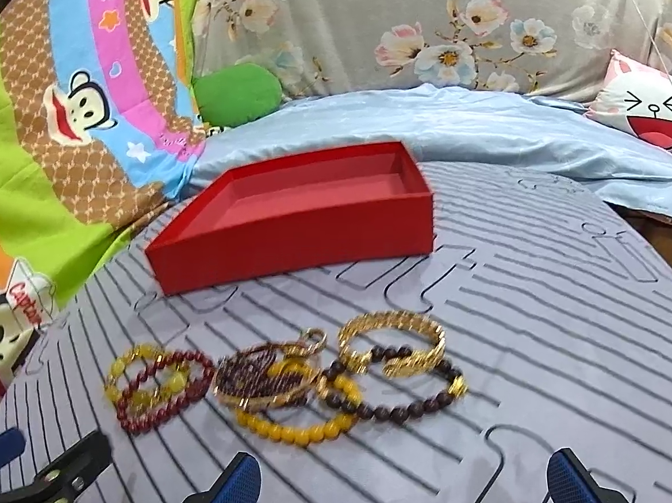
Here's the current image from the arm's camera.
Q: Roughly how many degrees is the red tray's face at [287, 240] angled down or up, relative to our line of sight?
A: down by 28°
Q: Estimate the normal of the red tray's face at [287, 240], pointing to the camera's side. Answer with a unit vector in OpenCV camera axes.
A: x=-0.06, y=0.49, z=-0.87
